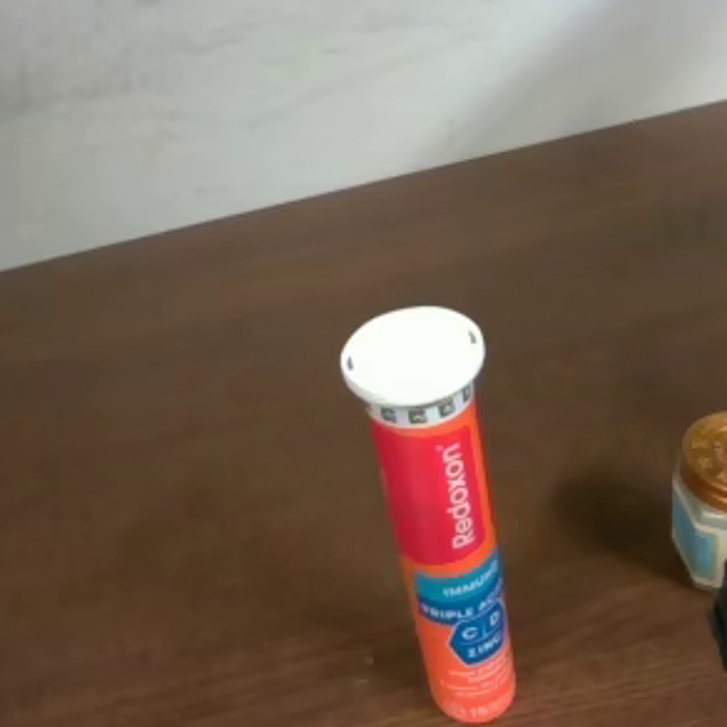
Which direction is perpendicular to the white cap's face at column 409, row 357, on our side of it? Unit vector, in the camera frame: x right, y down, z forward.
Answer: (-0.18, -0.73, -0.65)
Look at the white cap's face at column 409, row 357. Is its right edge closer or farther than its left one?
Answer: Closer.
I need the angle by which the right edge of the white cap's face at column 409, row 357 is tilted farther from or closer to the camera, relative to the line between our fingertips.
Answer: Closer by 12 deg.
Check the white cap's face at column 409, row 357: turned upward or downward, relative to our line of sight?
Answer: Up.
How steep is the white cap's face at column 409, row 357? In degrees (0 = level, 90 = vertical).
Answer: 6 deg.
